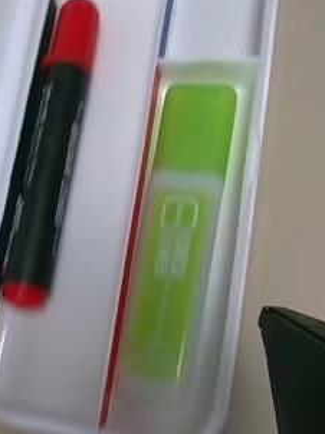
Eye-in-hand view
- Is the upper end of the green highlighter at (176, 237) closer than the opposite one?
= no
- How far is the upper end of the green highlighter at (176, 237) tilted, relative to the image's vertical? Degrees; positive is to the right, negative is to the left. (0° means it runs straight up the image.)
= 9
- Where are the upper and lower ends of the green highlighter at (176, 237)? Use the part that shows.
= (199, 82) and (154, 382)
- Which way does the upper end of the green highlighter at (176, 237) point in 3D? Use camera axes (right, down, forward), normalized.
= x=0.13, y=-0.95, z=0.28
